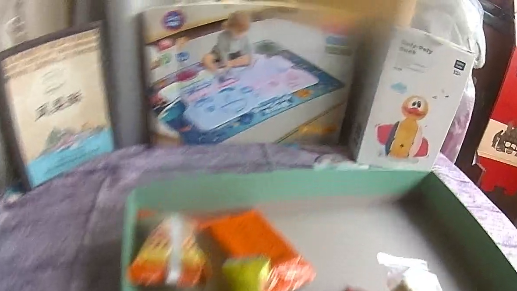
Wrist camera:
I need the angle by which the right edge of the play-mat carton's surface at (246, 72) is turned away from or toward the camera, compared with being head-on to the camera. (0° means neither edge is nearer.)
8° away from the camera.

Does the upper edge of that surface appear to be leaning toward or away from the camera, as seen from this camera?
Toward the camera.

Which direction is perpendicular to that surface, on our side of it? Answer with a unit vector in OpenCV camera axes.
x=0.17, y=0.47, z=-0.87

